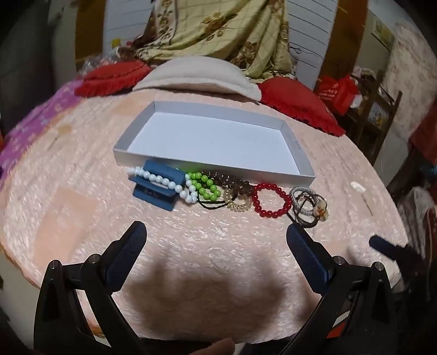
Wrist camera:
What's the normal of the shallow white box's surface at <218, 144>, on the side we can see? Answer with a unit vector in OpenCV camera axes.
x=0.16, y=-0.68, z=-0.71

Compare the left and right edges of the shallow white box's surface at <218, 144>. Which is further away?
right

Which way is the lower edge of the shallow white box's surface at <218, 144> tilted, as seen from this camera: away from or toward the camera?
toward

